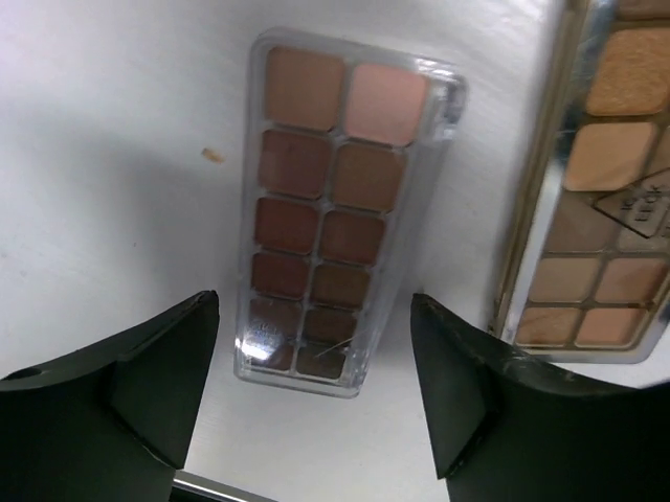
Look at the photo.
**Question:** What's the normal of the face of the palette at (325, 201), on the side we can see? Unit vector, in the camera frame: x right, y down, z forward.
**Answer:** x=-0.06, y=0.58, z=-0.82

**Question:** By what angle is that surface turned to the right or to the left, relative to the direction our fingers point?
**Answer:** 4 deg left

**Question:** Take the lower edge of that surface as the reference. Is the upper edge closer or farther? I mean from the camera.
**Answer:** closer

